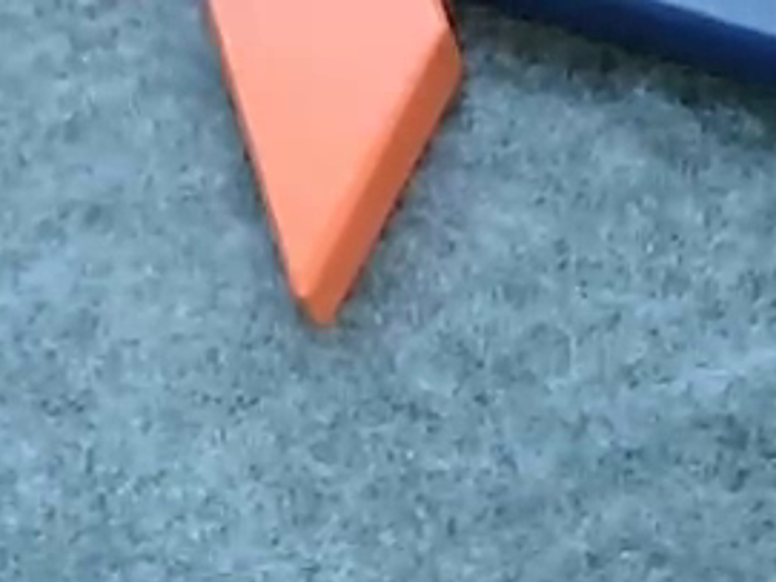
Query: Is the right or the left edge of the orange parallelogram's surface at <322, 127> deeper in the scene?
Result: The left edge
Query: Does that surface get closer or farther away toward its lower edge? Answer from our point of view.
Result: Closer
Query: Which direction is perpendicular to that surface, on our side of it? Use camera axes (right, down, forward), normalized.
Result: [-0.21, -0.35, -0.91]
